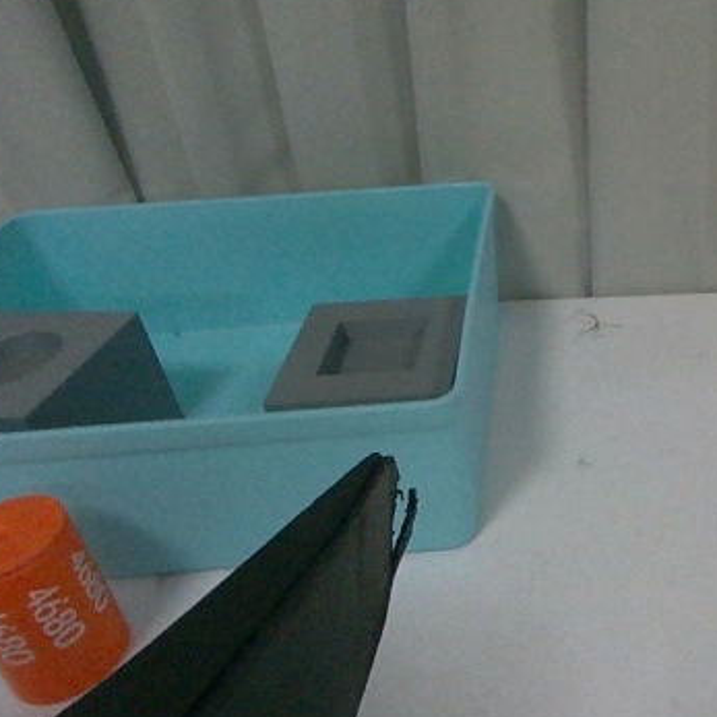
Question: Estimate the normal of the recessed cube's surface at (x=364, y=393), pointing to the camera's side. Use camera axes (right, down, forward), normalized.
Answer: (-0.19, -0.81, -0.56)

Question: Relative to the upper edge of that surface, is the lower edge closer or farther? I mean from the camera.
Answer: closer

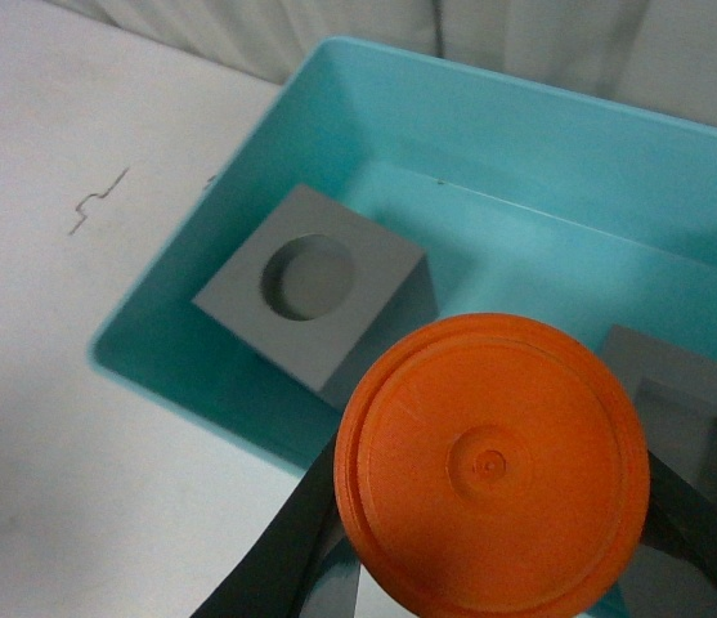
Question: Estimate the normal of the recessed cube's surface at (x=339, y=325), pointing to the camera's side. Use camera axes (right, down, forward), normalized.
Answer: (-0.18, -0.44, -0.88)

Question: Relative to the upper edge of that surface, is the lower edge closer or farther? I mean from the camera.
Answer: closer

